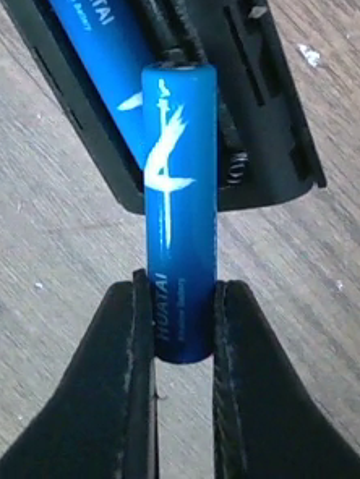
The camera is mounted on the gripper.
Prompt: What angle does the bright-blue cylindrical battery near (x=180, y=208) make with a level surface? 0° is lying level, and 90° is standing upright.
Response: 4°

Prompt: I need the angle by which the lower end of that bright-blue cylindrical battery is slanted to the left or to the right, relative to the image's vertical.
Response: 0°

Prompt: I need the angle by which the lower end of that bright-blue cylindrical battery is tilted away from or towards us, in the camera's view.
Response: 25° away

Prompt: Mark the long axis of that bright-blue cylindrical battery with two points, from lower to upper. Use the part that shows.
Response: (x=181, y=363) and (x=180, y=65)

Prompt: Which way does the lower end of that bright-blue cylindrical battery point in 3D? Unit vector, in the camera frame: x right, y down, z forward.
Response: x=0.01, y=0.89, z=0.45

